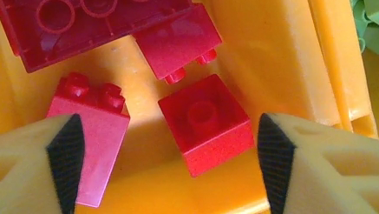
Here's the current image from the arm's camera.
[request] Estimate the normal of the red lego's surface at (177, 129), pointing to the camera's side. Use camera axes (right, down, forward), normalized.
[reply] [-0.21, -0.59, -0.78]
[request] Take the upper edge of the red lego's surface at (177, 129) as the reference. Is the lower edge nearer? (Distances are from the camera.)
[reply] Yes.
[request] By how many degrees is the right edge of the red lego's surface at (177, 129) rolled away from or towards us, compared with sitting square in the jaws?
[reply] 14 degrees towards us.
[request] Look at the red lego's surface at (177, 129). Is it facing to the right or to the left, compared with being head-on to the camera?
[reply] To the left.
